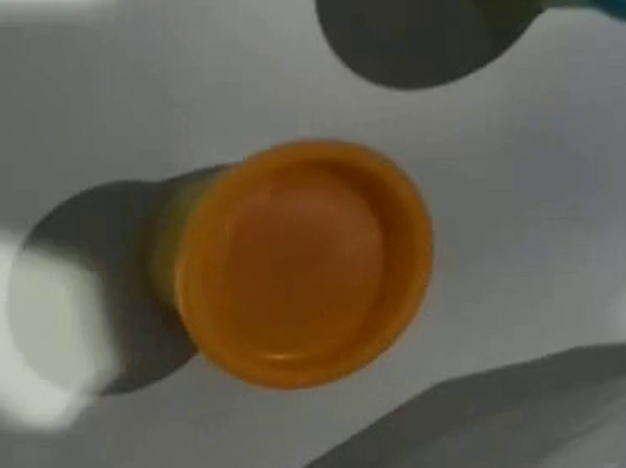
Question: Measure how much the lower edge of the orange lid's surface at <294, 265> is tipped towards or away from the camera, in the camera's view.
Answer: 8 degrees away.

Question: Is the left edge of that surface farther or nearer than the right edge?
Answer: Nearer.

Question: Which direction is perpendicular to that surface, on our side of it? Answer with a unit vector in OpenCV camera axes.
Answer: (0.34, 0.11, -0.93)

